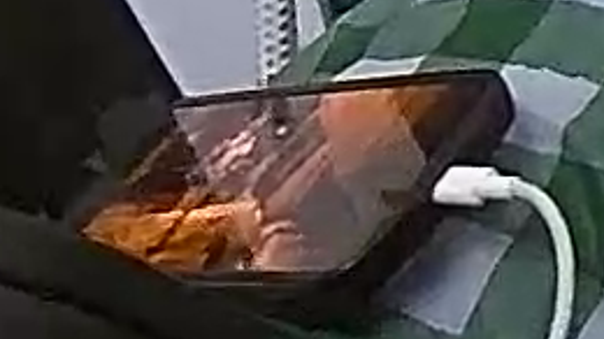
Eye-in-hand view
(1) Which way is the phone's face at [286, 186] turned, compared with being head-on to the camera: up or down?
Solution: up
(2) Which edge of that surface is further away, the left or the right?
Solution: the left edge
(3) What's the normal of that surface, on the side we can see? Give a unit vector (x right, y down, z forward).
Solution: [-0.50, -0.77, -0.40]
